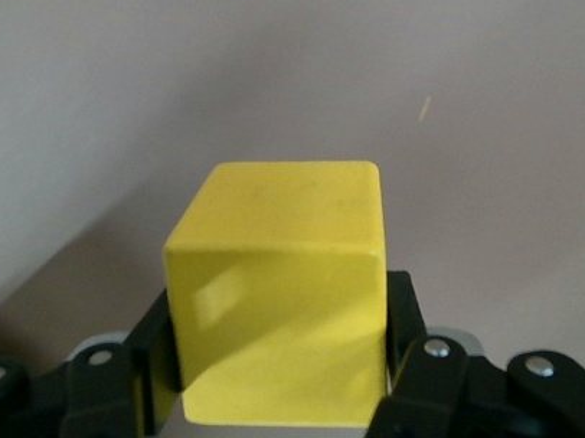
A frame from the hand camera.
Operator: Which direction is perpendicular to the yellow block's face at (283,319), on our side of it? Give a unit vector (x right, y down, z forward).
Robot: x=-0.15, y=0.44, z=-0.89
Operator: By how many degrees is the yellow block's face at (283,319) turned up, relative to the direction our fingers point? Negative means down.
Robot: -7
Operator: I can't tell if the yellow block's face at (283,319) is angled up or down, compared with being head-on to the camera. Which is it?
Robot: Down.
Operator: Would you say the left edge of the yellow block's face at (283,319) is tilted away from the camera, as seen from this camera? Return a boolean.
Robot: True
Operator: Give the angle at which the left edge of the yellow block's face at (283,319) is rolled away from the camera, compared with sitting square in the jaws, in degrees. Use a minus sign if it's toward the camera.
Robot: 6
